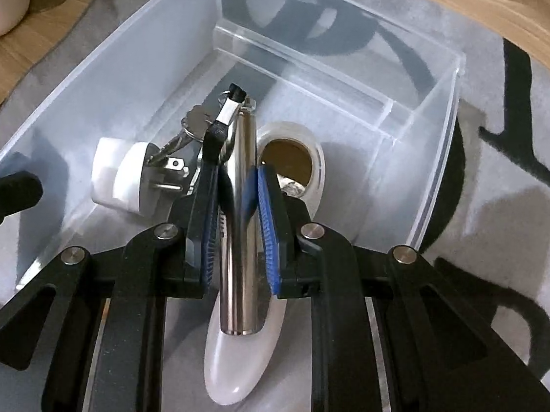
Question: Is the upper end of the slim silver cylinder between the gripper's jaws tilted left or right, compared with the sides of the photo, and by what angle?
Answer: 2° right

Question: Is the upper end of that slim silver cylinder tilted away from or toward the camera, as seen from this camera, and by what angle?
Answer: 3° toward the camera

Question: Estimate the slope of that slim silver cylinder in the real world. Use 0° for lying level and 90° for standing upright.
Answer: 12°

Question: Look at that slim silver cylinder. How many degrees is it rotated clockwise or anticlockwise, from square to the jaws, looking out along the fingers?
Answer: 2° clockwise

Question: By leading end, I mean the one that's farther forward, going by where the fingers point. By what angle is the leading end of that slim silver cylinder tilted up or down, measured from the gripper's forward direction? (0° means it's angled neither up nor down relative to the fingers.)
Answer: 56° up

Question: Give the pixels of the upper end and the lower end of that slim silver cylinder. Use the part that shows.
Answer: <244, 99> and <236, 335>

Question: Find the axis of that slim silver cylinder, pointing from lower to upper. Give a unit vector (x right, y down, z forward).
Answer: (0.01, -1.00, 0.00)

